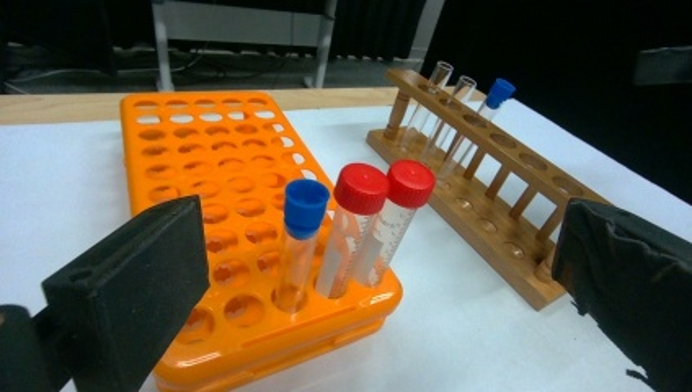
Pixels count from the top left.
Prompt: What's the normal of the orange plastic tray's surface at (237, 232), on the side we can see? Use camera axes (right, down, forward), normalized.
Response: x=0.21, y=-0.76, z=-0.62

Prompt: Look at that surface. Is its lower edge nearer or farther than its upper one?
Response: Nearer

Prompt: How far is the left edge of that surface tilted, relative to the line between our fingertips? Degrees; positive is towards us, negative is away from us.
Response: 12

